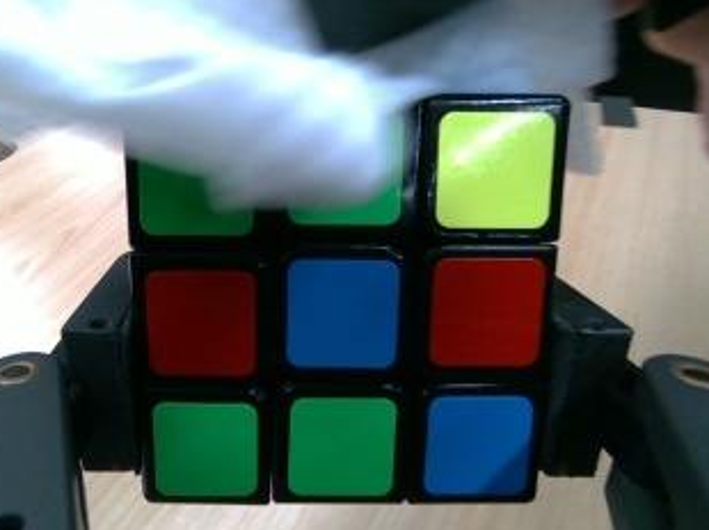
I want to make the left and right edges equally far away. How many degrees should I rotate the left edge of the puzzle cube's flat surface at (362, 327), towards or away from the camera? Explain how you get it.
Normal (right, down, forward): x=0.11, y=0.14, z=-0.98
Result: Turn it 7 degrees away from the camera.
